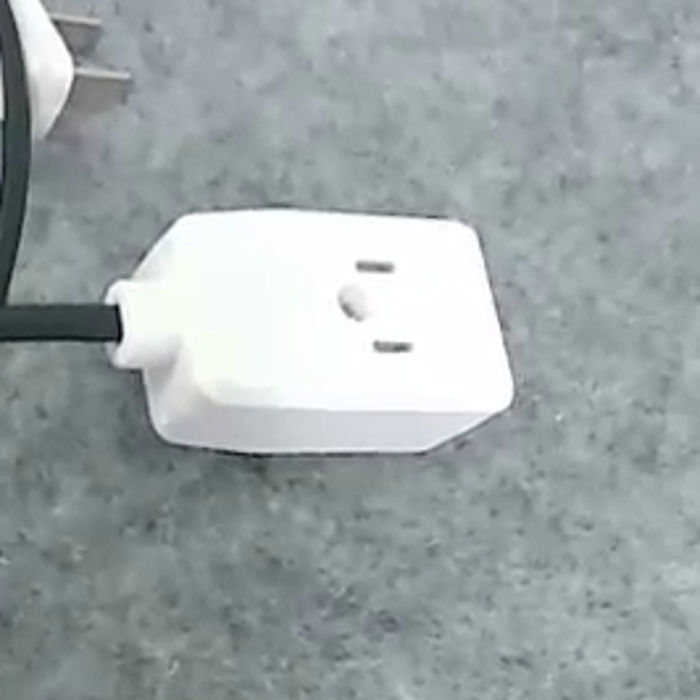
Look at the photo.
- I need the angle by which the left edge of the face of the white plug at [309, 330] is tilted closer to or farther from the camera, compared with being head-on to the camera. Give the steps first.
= Normal (right, down, forward): [0.46, -0.40, -0.79]
Result: 29° closer to the camera
